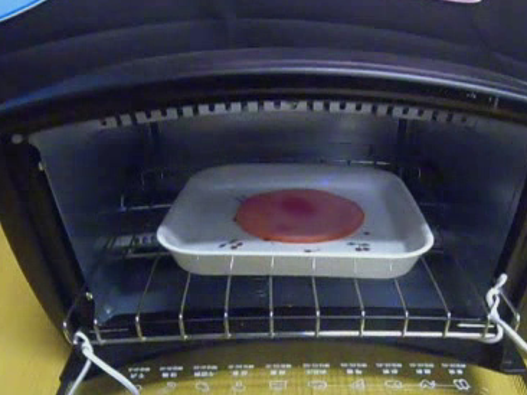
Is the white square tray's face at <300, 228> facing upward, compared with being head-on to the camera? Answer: Yes.
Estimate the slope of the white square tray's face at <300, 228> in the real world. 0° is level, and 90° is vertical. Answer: 3°.
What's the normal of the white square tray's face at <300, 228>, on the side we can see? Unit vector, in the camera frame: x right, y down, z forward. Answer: x=-0.04, y=-0.89, z=-0.46
